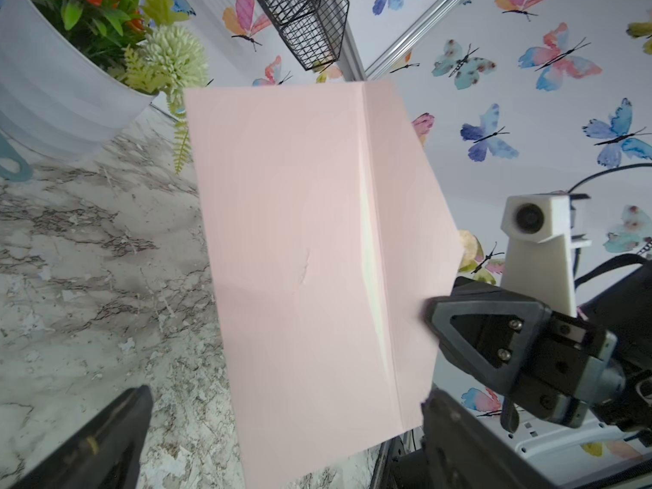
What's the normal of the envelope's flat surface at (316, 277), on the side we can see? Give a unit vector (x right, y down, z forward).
(0.51, 0.10, -0.85)
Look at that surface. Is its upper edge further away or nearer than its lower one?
nearer
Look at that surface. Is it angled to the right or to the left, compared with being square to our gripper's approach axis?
right
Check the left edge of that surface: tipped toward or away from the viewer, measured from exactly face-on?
toward
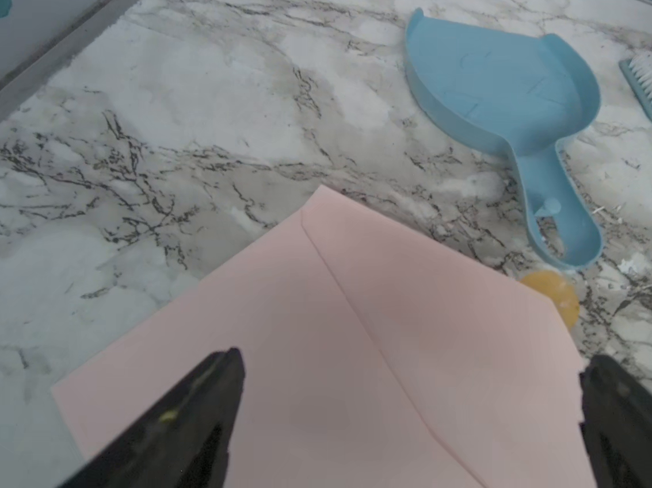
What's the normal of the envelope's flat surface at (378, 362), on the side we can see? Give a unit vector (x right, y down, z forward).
(0.02, -0.39, -0.92)
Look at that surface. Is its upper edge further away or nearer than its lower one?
further away
